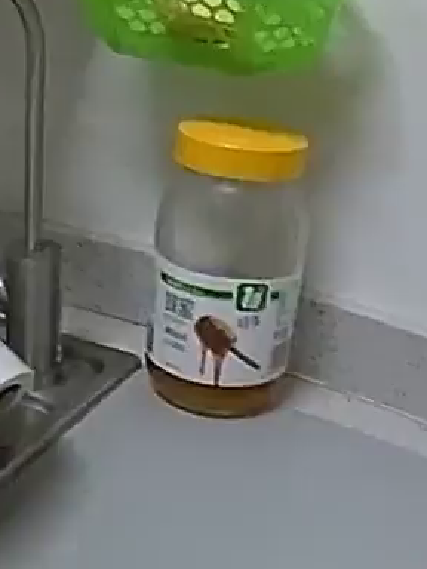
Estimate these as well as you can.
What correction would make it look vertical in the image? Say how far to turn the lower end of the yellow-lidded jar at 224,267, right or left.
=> Turn it right by 6°.
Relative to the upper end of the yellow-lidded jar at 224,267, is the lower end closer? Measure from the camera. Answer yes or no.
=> No.
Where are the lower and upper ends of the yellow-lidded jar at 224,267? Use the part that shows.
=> 209,415 and 238,121
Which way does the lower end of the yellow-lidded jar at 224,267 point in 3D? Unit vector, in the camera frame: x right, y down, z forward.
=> (-0.09, 0.96, 0.28)
